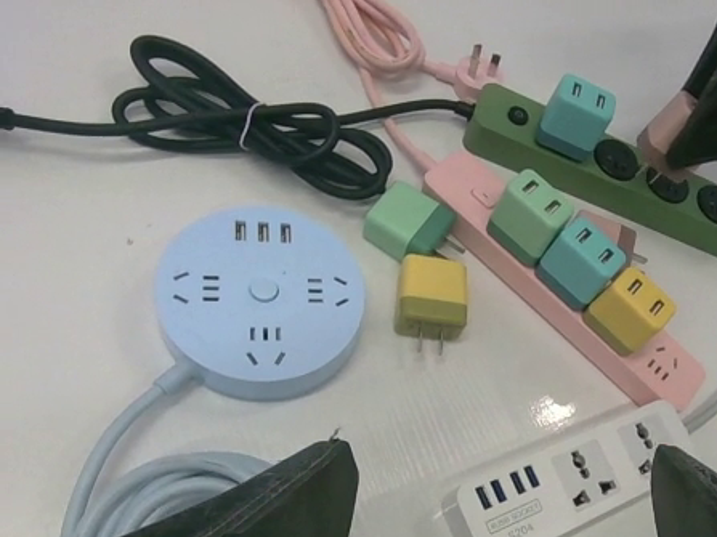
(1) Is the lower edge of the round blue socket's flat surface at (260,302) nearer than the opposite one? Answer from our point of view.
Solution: Yes.
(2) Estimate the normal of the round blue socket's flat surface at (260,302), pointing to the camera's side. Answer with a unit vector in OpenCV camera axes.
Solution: (0.13, -0.50, -0.86)
